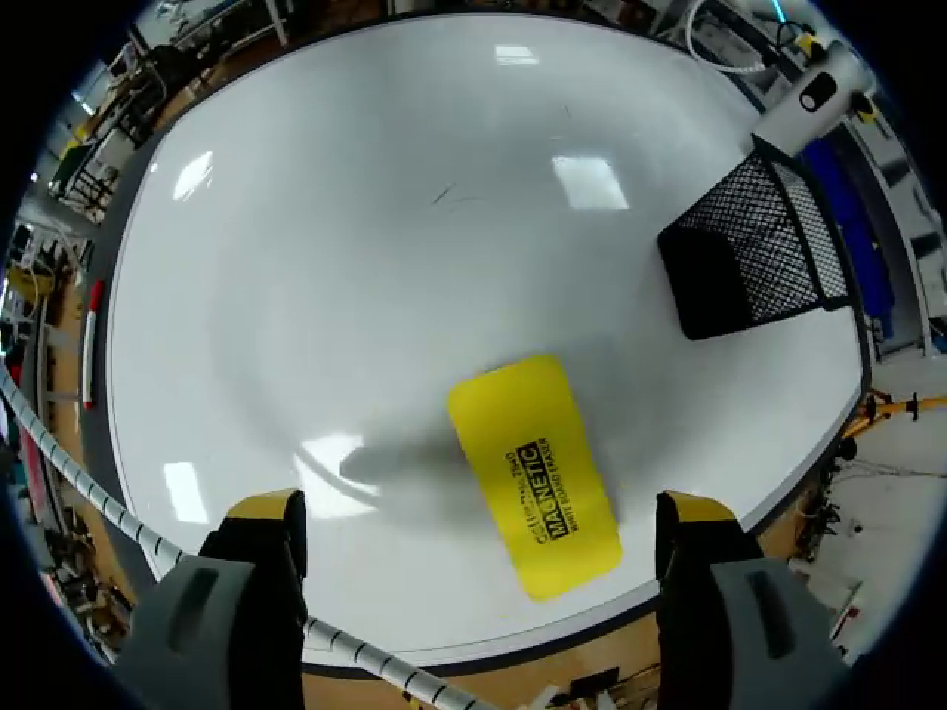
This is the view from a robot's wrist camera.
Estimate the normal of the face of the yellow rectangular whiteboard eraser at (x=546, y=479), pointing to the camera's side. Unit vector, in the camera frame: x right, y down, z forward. [-0.02, -0.15, -0.99]
